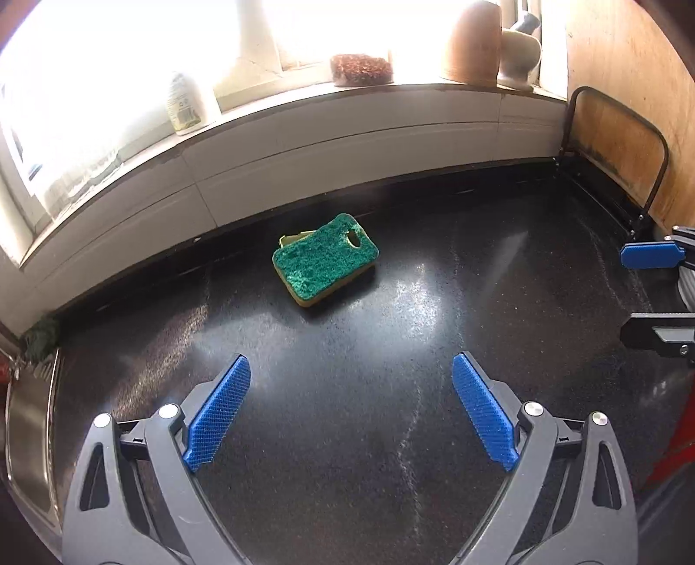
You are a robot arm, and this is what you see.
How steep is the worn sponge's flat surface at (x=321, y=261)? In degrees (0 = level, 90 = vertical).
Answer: 27 degrees
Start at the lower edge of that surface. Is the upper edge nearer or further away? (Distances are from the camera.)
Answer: further away
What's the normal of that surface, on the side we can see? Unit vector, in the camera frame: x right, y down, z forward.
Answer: [0.12, -0.26, -0.96]
